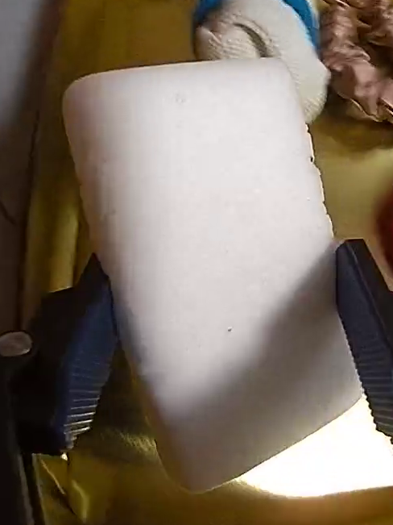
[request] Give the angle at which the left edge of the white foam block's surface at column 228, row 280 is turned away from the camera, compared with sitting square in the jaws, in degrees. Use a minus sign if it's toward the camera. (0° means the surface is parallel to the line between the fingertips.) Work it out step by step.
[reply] Normal (right, down, forward): x=0.28, y=0.06, z=-0.96
Line between the fingertips: x=1.00, y=0.01, z=-0.05
Result: -19
